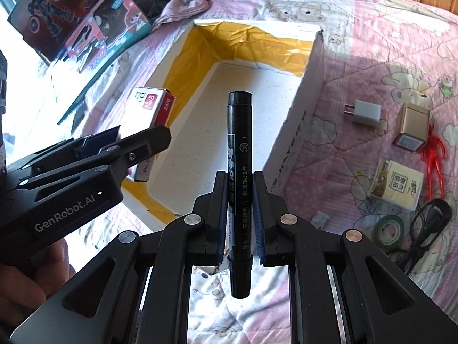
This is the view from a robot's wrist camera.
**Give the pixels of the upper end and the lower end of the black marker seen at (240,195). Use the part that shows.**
(240,91) and (239,298)

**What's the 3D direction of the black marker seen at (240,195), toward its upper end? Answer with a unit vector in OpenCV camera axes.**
x=0.01, y=-0.99, z=-0.11

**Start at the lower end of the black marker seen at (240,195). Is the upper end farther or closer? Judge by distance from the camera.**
closer

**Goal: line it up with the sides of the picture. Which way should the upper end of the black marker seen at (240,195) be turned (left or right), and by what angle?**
turn it 1 degree left

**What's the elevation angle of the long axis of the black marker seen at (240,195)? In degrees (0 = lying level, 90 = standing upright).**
20 degrees

